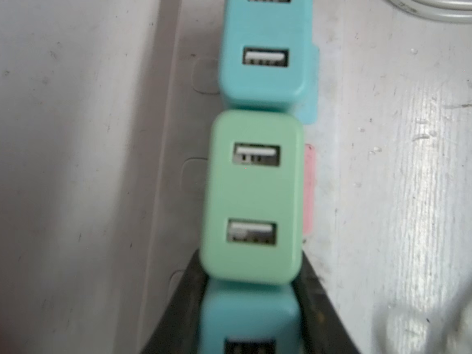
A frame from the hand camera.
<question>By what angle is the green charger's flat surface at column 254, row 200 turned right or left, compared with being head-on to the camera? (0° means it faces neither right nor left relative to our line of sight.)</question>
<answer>2 deg left</answer>
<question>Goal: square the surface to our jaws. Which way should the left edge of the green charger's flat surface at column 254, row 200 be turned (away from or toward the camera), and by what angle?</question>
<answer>Turn it 4 deg toward the camera</answer>
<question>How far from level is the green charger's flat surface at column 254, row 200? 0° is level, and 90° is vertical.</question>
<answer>2 deg</answer>
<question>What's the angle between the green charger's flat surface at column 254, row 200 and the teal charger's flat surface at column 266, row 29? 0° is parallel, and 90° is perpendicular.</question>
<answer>3 deg</answer>
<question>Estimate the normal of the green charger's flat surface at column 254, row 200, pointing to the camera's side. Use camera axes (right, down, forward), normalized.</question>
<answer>[-0.11, 0.07, -0.99]</answer>
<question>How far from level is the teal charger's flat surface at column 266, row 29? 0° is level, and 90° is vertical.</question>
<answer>2 deg</answer>
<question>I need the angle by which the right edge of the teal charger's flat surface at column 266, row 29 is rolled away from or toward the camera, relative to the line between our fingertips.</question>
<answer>2 deg toward the camera</answer>
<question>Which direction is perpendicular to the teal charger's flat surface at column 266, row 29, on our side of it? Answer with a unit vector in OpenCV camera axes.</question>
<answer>[-0.06, 0.05, -1.00]</answer>
